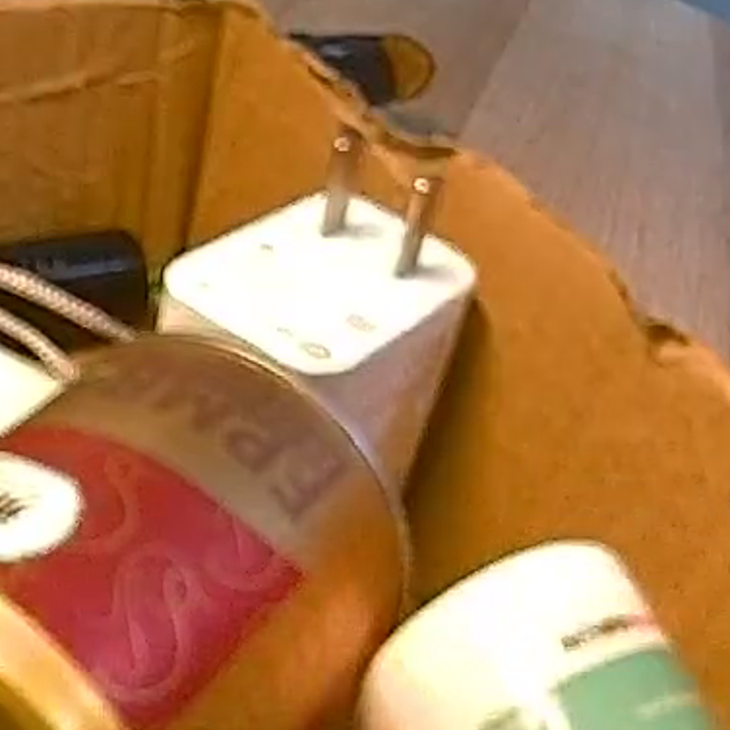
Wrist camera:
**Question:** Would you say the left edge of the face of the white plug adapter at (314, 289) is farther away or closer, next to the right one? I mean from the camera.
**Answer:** Closer.

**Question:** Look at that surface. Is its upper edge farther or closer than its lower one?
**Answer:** Farther.

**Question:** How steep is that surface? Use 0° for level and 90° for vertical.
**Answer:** 2 degrees.

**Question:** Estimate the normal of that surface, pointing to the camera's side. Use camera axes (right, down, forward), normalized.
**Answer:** [0.28, -0.79, -0.55]

